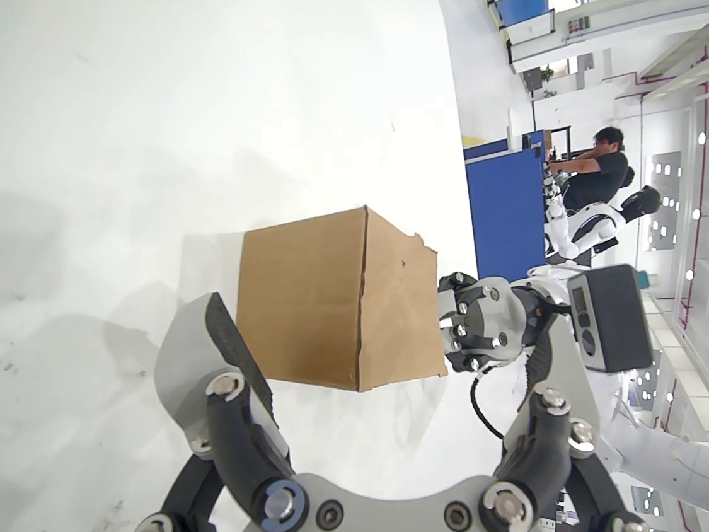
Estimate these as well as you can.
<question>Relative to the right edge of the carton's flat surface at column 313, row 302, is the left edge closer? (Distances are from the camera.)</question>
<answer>no</answer>
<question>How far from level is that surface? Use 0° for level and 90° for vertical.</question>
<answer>90 degrees</answer>
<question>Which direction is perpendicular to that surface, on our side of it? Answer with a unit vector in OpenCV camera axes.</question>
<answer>[-0.56, -0.19, -0.81]</answer>
